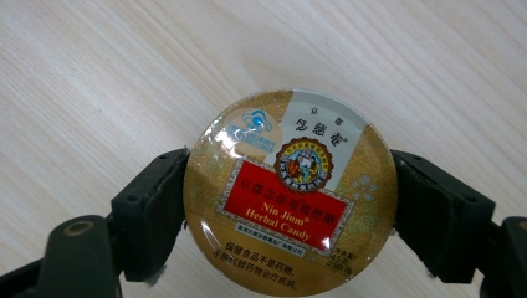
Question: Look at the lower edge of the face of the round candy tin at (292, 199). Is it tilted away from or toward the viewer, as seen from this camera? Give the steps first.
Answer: Normal (right, down, forward): (-0.01, 0.13, -0.99)
Result: Away

